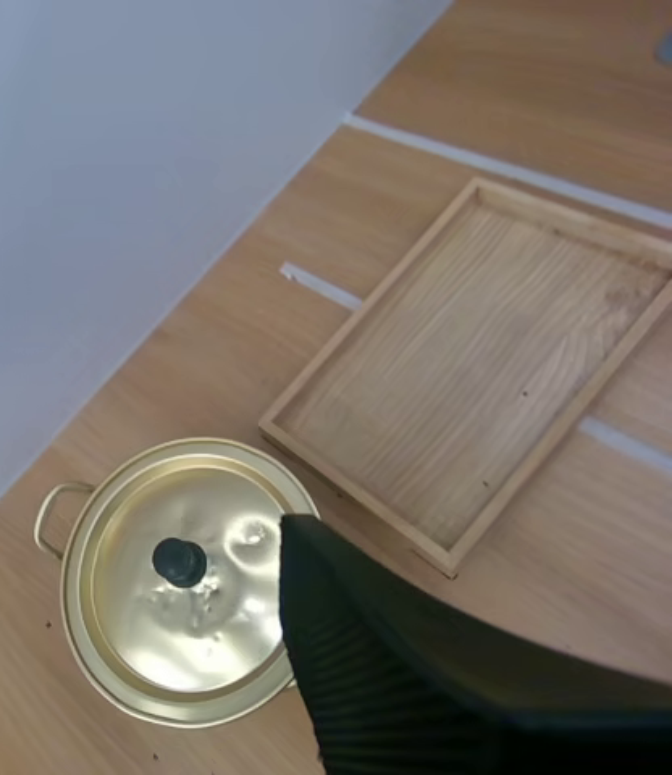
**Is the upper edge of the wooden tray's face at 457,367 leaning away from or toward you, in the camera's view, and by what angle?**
28 degrees away

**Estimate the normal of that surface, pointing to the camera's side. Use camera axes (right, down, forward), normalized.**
(-0.13, -0.44, -0.89)

